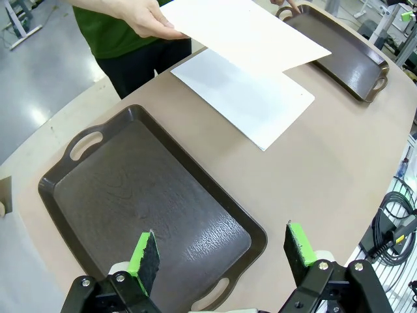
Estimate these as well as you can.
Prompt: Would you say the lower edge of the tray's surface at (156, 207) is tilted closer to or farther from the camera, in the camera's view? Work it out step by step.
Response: Normal (right, down, forward): x=0.04, y=-0.40, z=-0.92
Result: closer

